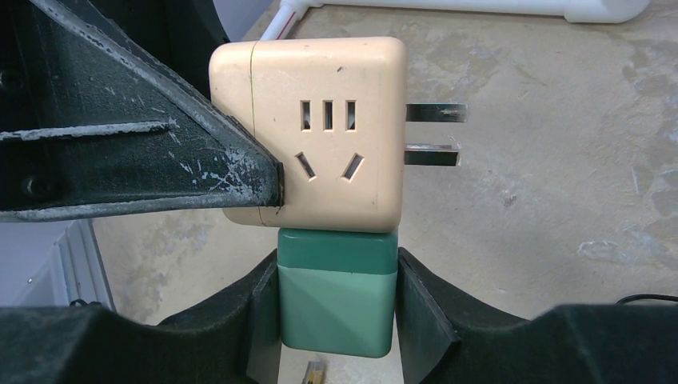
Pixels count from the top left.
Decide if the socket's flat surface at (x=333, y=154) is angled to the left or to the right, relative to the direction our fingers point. left
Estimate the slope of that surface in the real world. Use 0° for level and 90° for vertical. 40 deg
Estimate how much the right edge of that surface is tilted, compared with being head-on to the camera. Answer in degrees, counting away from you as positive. -9
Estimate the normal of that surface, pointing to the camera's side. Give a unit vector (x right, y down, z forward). [-0.14, 0.17, -0.98]
